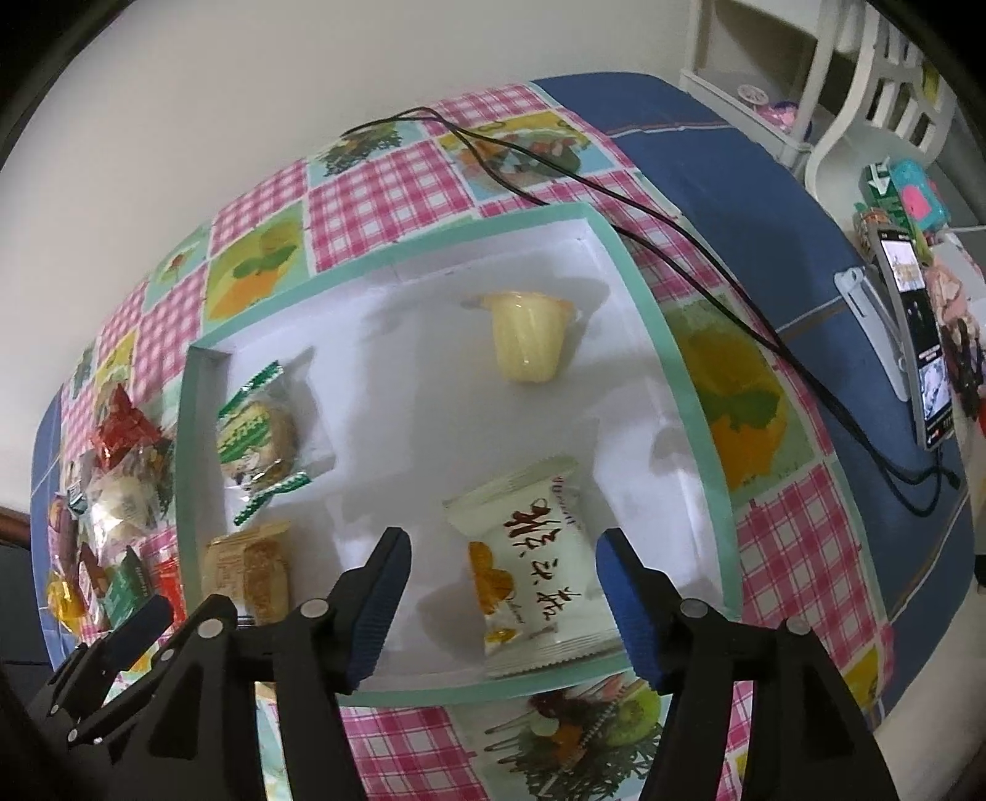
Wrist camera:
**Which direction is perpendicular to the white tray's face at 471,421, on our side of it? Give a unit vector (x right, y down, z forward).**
[-0.15, -0.34, -0.93]

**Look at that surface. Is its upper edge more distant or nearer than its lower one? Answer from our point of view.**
More distant.

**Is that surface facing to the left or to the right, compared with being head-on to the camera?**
Left.

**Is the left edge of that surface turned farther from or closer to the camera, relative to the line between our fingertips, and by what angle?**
8° farther.

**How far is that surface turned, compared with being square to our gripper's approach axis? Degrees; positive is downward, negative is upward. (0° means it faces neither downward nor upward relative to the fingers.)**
-30

